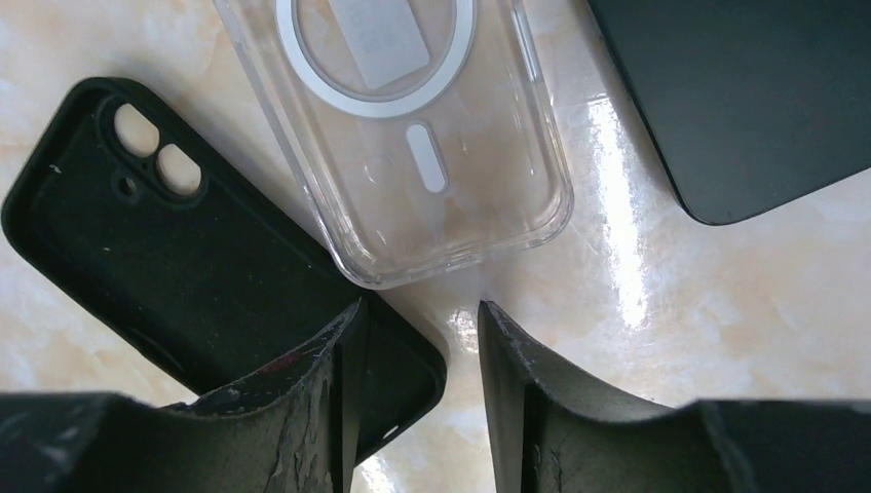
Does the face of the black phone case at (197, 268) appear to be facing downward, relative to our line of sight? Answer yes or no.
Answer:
yes
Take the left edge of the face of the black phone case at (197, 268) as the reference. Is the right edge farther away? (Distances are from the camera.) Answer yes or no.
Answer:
no
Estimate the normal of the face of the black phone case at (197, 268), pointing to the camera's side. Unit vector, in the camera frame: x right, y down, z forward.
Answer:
[-0.12, 0.34, -0.93]
